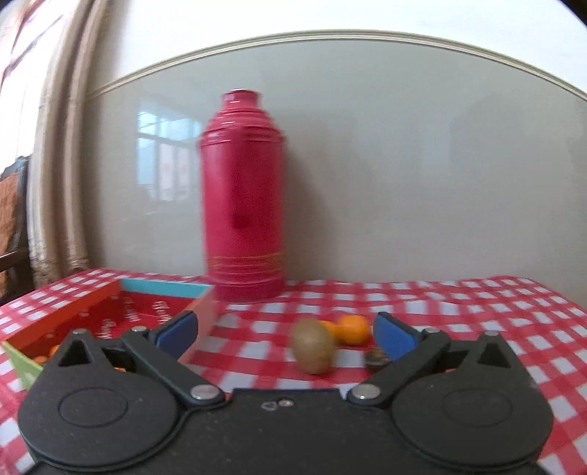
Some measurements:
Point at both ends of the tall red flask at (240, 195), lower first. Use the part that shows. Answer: (244, 303) and (240, 89)
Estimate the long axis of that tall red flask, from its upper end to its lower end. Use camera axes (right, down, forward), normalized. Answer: (0.00, 0.98, 0.18)
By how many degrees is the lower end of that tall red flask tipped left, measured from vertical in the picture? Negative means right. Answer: -1
